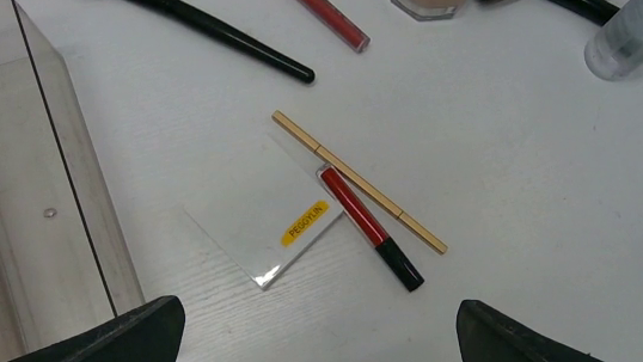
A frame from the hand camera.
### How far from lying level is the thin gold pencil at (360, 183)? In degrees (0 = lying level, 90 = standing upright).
0°

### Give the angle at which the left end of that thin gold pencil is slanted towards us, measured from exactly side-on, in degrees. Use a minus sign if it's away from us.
-6

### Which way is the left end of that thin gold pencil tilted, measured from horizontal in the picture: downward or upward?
up

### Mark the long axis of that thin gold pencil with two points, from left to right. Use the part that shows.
(273, 113) and (446, 251)

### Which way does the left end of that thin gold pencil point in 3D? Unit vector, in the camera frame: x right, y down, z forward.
(-0.77, -0.61, 0.16)

